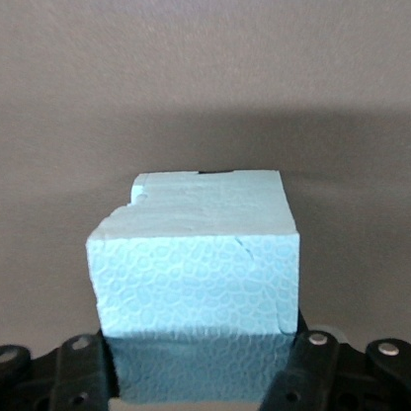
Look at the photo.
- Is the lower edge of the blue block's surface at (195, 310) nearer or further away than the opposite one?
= Further away
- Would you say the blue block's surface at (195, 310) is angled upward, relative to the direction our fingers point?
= Nope
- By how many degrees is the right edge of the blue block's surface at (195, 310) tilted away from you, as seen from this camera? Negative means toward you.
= -6
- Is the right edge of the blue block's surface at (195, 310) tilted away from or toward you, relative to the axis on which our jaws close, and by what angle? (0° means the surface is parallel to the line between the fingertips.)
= 0°
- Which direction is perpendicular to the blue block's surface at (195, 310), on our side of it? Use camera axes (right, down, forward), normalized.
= x=-0.07, y=0.37, z=-0.93
